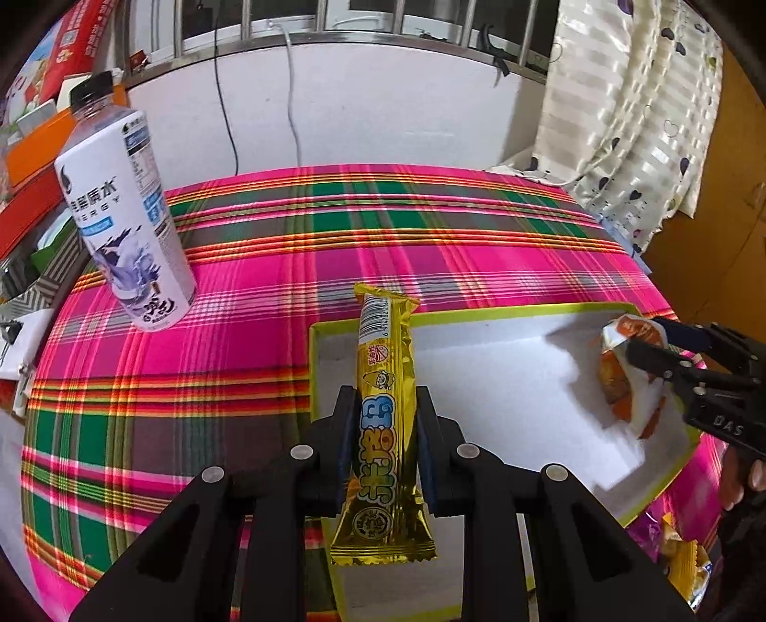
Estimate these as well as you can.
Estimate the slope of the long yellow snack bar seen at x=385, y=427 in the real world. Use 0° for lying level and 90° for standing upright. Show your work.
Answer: Ends: upper x=387, y=283; lower x=381, y=567
Axis, lower to upper (right, down, forward): (0.02, -0.75, 0.66)
Up: (0.09, -0.66, -0.75)
Result: 0°
